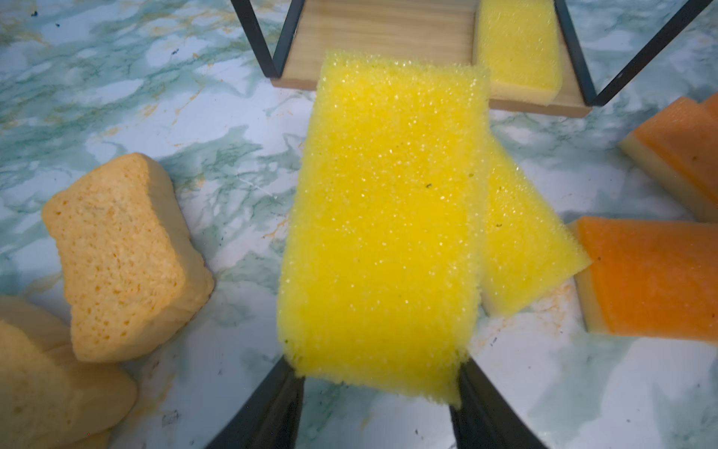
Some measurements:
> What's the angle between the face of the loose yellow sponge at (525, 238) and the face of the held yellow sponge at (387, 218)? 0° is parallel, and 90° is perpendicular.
9°
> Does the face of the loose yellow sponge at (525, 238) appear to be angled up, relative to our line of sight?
Yes
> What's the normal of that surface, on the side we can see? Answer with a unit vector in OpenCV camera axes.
[-0.04, -0.35, -0.94]
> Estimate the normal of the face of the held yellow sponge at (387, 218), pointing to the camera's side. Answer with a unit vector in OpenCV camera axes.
[-0.04, -0.19, -0.98]
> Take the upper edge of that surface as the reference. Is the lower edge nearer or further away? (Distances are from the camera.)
Nearer
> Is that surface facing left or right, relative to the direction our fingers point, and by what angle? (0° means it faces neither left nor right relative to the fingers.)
1° right
